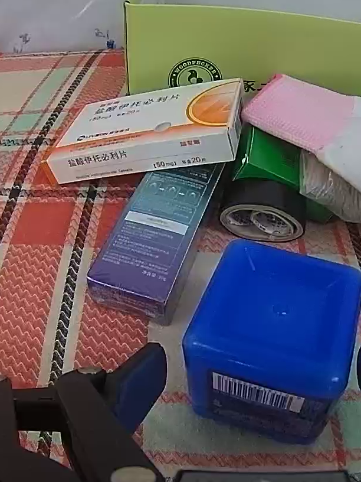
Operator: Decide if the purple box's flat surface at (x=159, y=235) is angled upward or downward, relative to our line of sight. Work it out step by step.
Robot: Normal (right, down, forward): x=0.00, y=-0.65, z=-0.76
Result: Up.
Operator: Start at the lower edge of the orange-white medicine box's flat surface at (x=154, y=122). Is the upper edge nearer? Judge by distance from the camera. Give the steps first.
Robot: Normal (right, down, forward): x=-0.30, y=-0.68, z=-0.67
Result: No.
